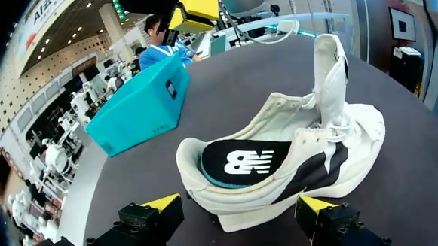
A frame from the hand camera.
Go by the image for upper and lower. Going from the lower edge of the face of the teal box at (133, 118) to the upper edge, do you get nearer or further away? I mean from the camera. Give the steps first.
Normal (right, down, forward): (0.09, 0.59, -0.80)
Result: Nearer
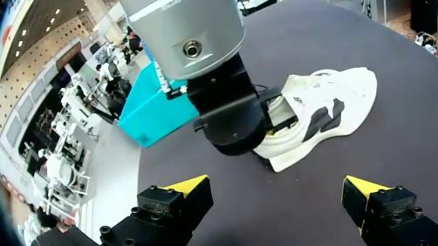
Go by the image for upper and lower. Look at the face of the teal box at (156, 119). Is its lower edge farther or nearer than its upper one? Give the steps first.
Normal (right, down, forward): (0.15, 0.68, -0.71)
Result: Farther
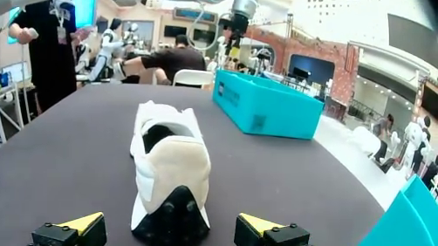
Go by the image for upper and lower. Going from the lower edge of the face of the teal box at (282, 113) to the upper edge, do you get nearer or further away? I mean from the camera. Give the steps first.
Normal (right, down, forward): (0.28, 0.38, -0.88)
Result: Nearer
